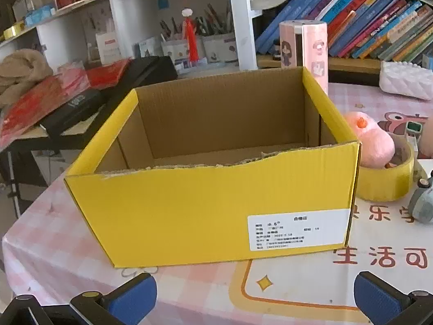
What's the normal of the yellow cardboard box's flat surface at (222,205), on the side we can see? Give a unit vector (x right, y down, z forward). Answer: x=-0.04, y=0.55, z=-0.84
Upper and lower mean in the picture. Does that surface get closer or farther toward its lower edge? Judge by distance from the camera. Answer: Farther.
